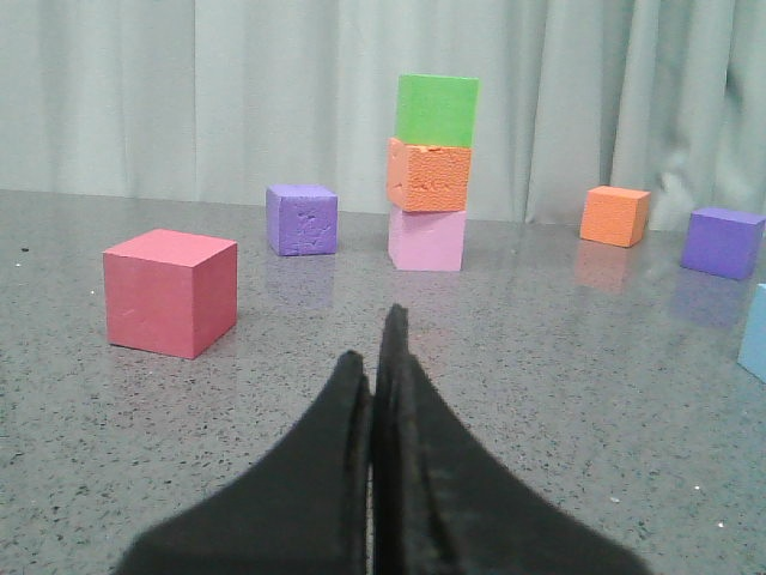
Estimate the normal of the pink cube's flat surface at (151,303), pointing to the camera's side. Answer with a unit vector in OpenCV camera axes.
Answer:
x=-0.23, y=0.31, z=-0.92
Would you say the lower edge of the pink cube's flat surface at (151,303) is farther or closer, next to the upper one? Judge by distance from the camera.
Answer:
Farther
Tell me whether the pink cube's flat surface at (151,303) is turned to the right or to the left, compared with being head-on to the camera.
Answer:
Left
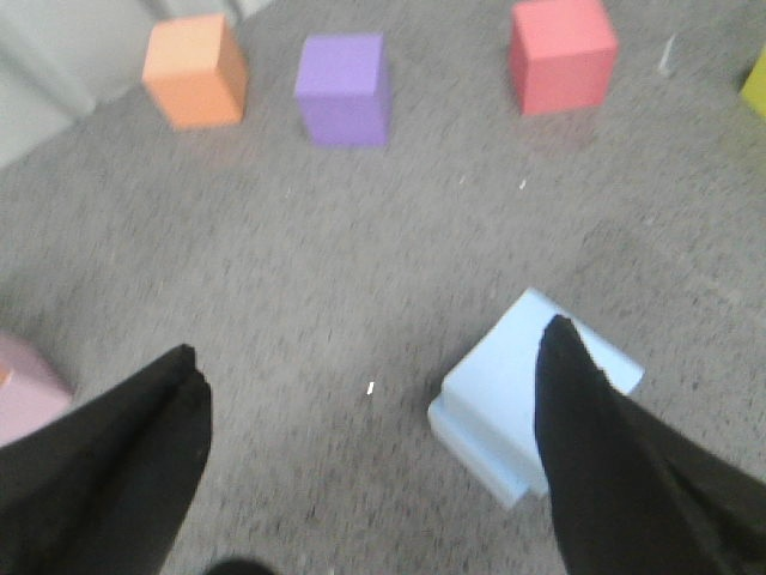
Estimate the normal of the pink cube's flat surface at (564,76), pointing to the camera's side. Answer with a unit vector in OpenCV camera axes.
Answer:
x=0.07, y=0.90, z=-0.43
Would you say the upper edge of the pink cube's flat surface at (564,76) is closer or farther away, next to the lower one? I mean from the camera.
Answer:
Closer
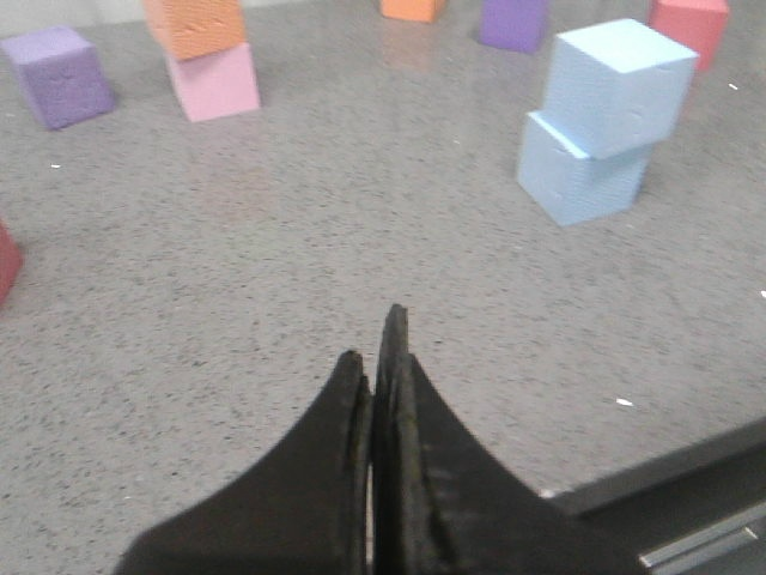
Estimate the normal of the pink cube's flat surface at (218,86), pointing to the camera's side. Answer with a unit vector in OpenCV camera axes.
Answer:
x=0.40, y=0.69, z=-0.61
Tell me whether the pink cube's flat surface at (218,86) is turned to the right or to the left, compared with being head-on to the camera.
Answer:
Right
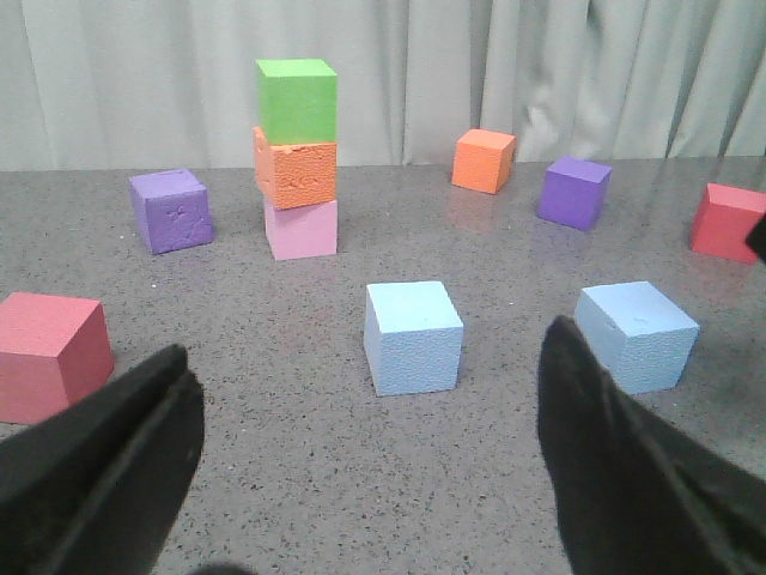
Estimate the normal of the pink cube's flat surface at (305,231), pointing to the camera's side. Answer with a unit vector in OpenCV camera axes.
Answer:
x=0.29, y=0.57, z=-0.77
